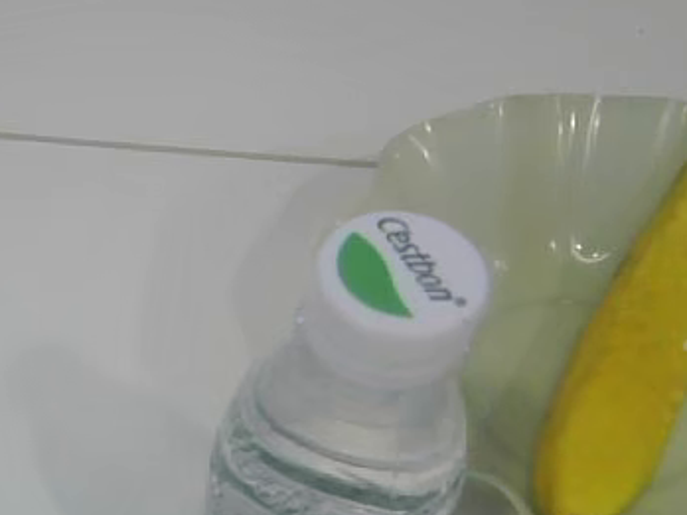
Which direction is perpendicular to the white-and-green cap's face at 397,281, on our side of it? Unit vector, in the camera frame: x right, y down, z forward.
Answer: [0.14, -0.67, -0.73]
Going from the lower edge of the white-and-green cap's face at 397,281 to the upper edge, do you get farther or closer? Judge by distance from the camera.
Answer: farther
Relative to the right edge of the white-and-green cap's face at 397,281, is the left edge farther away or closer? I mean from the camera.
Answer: closer
